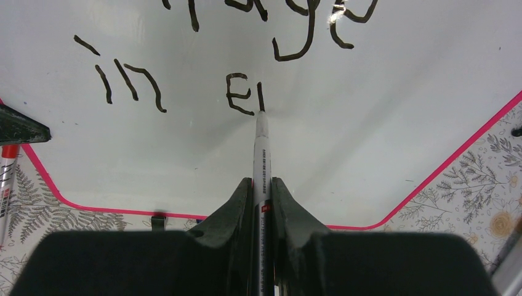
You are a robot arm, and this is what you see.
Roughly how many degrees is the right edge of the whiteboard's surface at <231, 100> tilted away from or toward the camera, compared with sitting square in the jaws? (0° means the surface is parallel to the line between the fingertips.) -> 2 deg away.
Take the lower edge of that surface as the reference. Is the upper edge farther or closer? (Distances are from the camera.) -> Closer.
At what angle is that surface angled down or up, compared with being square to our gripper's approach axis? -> 2 deg up.
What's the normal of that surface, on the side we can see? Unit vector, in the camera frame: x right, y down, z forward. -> x=0.02, y=0.73, z=-0.68
